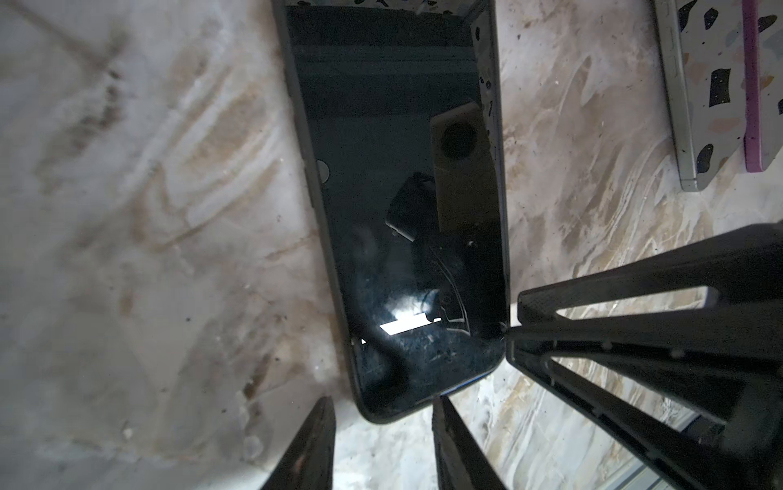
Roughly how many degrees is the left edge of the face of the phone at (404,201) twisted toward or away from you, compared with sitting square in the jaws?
Toward by 21 degrees.
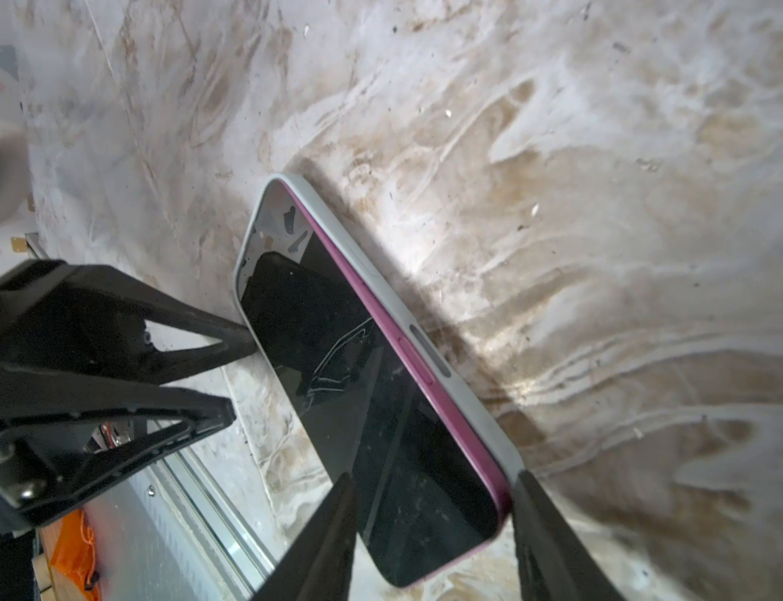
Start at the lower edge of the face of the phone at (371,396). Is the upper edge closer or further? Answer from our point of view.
Closer.
